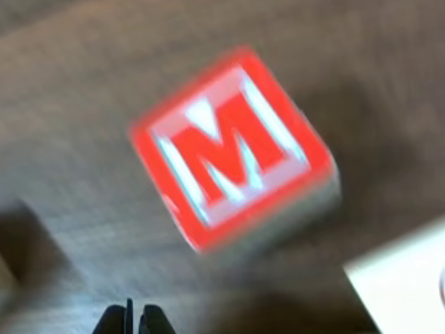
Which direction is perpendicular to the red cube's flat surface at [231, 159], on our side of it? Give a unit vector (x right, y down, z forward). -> x=-0.24, y=-0.22, z=-0.95
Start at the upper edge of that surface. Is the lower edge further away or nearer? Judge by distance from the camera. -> nearer
